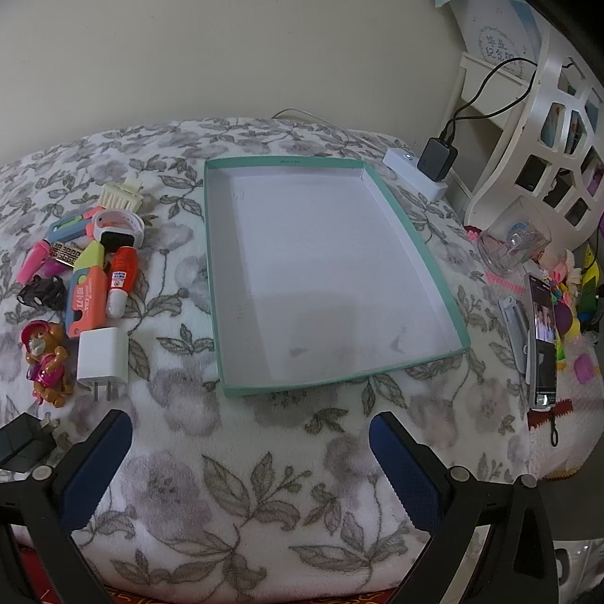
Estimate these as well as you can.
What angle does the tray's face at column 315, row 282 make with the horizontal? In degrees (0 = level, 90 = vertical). 0°
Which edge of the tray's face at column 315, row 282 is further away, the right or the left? right
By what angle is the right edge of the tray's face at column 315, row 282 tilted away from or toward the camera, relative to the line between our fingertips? 0°
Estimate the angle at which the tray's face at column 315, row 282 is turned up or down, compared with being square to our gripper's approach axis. 42° up
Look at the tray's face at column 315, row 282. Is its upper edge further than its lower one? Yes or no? yes
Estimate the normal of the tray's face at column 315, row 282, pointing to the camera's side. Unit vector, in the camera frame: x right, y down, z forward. (0.17, -0.53, -0.83)
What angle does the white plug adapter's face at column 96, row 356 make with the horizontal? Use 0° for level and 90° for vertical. 4°
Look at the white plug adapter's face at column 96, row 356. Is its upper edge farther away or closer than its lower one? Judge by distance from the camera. farther away
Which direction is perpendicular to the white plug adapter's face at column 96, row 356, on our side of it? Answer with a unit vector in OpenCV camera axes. (0.15, -0.48, -0.87)
